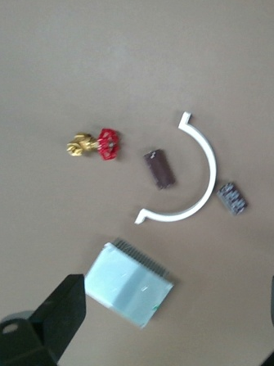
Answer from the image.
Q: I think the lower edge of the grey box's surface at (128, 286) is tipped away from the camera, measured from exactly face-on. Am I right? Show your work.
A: Normal (right, down, forward): [-0.28, 0.17, -0.94]
Result: Yes
